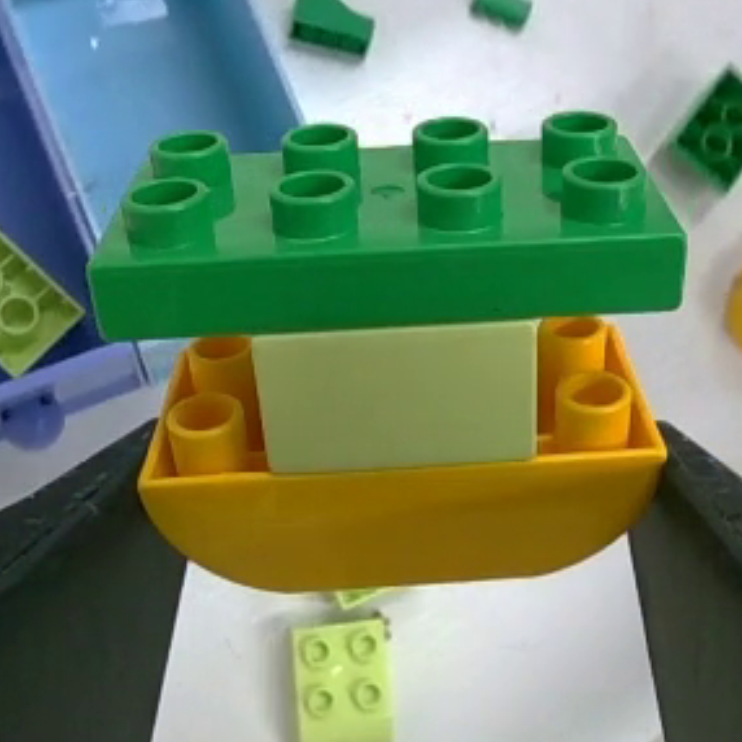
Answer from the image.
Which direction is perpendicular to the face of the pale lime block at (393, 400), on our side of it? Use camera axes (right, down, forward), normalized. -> x=-0.01, y=0.42, z=-0.91
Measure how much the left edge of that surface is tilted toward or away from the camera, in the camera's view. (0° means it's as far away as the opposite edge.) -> 0°
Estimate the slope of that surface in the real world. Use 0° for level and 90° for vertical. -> 36°
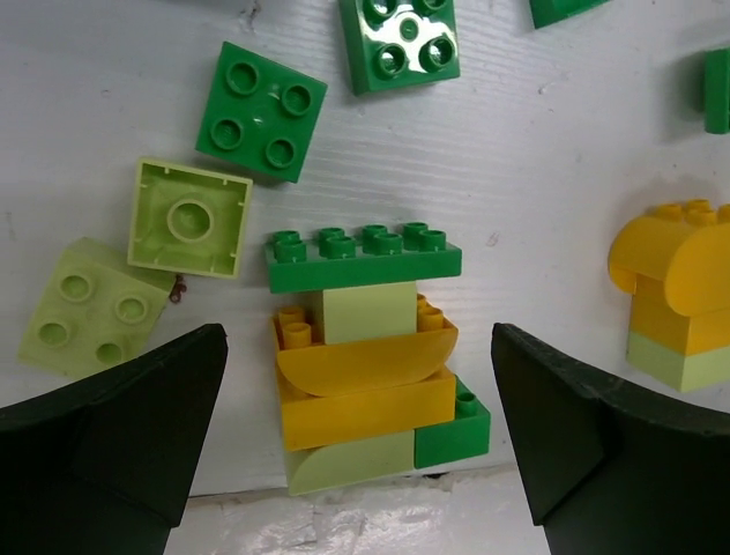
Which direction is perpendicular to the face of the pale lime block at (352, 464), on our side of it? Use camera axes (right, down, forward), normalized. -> x=0.24, y=0.35, z=-0.91
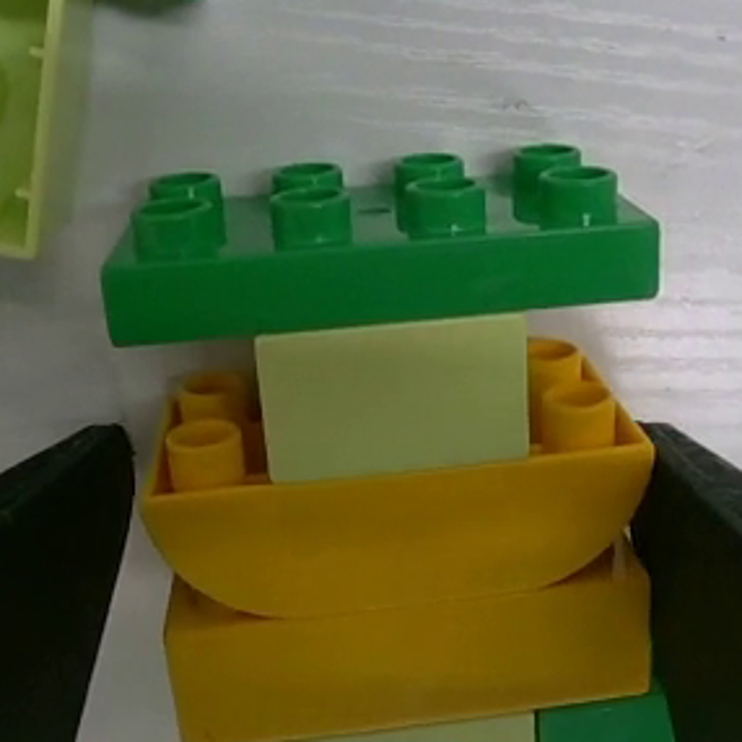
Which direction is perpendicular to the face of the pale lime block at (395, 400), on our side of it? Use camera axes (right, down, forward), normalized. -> x=0.07, y=0.33, z=-0.94
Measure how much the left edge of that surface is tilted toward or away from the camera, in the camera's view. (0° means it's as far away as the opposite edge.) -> 6° toward the camera
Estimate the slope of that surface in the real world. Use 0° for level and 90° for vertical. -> 2°
